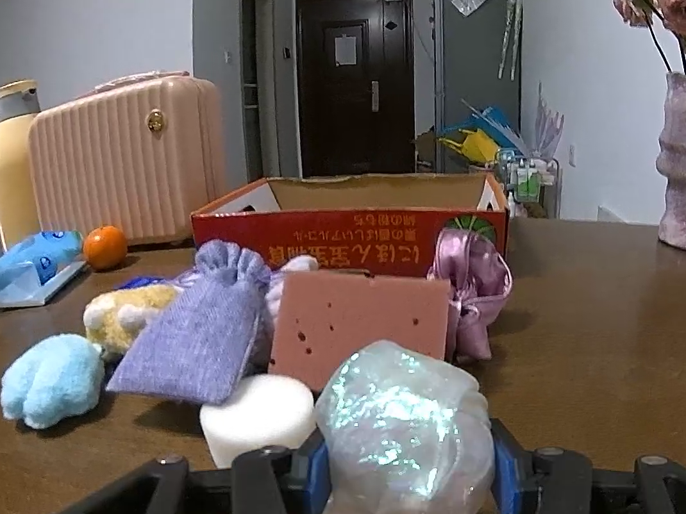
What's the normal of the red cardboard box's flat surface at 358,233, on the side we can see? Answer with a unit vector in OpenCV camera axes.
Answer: [-0.20, 0.35, -0.91]
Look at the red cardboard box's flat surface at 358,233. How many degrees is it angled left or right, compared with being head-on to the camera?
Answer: left by 10 degrees
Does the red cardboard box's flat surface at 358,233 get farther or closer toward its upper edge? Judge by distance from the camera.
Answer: closer
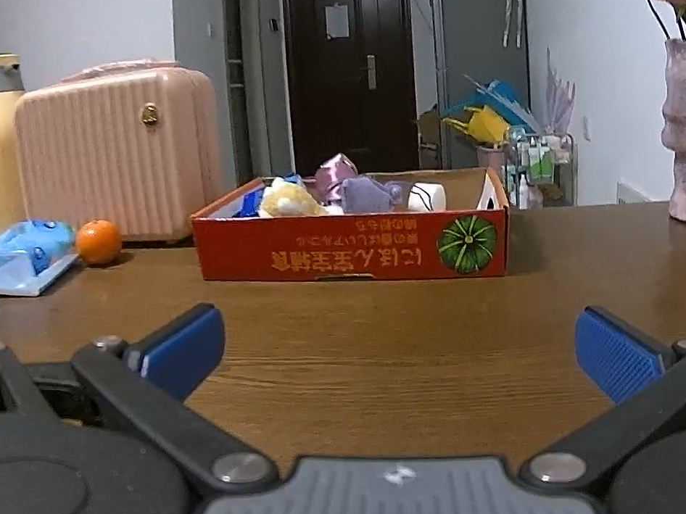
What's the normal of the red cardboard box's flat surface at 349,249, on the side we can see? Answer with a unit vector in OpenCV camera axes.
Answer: [-0.18, 0.38, -0.91]
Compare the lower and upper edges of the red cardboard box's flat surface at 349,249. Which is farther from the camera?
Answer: the lower edge
